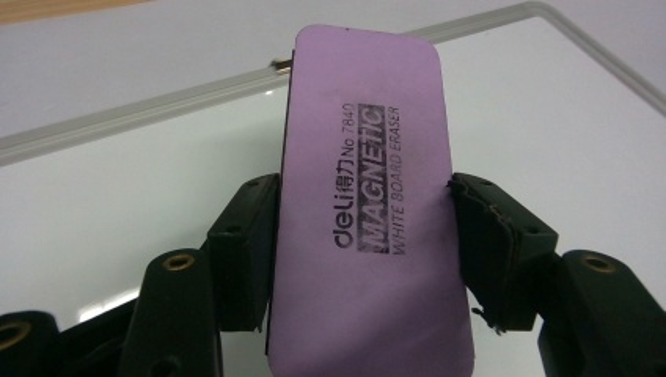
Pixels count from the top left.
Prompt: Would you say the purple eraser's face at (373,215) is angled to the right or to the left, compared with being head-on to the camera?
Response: to the right

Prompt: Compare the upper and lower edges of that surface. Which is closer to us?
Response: the lower edge

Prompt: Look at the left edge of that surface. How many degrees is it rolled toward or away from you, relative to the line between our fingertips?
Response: 7° toward me

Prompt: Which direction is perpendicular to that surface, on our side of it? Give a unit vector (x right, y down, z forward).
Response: [0.12, -0.37, -0.92]

